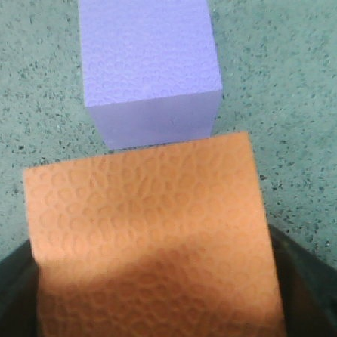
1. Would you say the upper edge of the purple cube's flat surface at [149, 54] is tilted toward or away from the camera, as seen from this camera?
Away from the camera
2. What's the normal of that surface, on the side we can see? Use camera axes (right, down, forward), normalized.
[-0.01, -0.30, -0.95]
